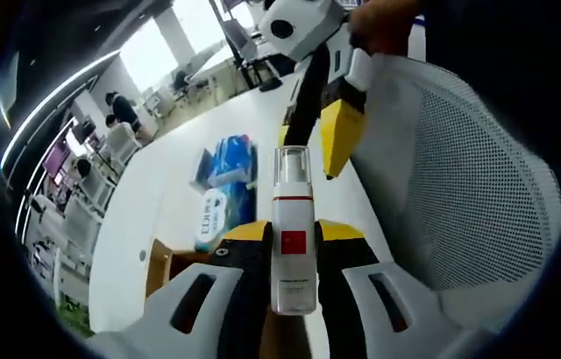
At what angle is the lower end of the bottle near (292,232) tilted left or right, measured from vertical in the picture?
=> Right by 1 deg.
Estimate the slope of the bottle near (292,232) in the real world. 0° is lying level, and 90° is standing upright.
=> 11 deg.
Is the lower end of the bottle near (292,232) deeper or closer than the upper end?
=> Closer.
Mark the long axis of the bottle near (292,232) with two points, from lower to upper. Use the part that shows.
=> (294,315) and (290,146)
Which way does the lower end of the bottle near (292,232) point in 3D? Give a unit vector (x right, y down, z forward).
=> [-0.01, 0.90, -0.43]
